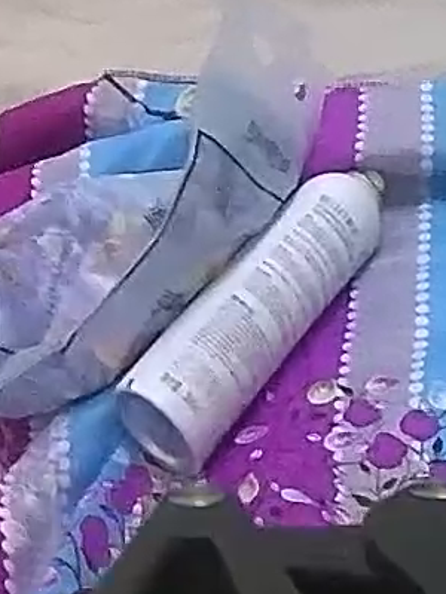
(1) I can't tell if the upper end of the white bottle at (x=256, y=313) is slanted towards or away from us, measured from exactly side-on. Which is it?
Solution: Away from us
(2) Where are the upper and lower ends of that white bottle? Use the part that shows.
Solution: (x=380, y=181) and (x=141, y=449)
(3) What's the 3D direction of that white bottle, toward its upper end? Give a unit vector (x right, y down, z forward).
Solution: (0.62, -0.59, 0.52)
